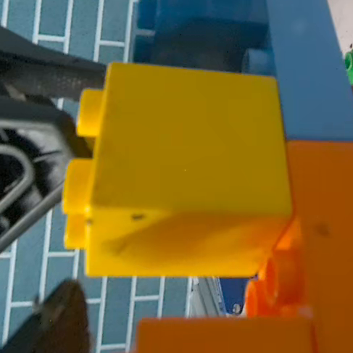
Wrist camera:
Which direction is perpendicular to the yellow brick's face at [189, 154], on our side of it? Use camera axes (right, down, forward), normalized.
[0.07, -0.50, -0.86]
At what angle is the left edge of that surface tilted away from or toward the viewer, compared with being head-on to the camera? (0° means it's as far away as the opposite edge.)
Toward the viewer by 6°
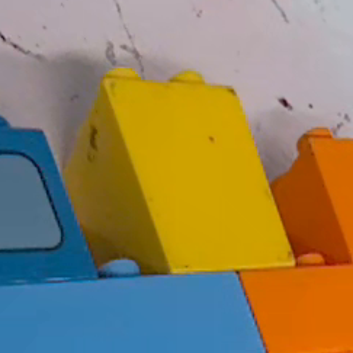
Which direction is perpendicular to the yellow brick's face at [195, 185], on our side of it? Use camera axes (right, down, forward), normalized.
[0.36, -0.54, -0.76]
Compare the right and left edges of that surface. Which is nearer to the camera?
The left edge
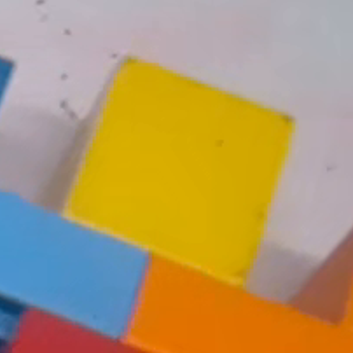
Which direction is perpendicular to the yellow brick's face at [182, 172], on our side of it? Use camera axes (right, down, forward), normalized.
[0.43, -0.70, -0.57]
